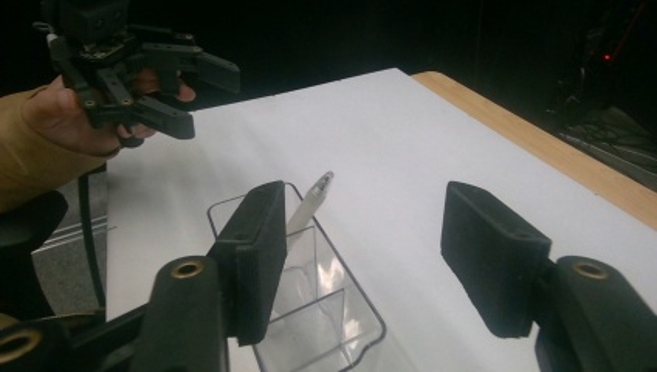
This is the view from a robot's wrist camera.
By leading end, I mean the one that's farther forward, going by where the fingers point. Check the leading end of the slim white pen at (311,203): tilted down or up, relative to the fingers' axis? down
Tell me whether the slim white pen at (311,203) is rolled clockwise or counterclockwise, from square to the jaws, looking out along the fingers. clockwise
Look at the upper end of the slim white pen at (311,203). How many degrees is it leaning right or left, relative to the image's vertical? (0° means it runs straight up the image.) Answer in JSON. {"direction": "right", "degrees": 34}
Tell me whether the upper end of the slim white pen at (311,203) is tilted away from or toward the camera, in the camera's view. toward
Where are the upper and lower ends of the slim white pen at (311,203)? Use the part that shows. (331,172) and (290,235)
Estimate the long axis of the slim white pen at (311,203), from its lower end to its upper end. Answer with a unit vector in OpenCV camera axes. (0.48, -0.71, -0.51)
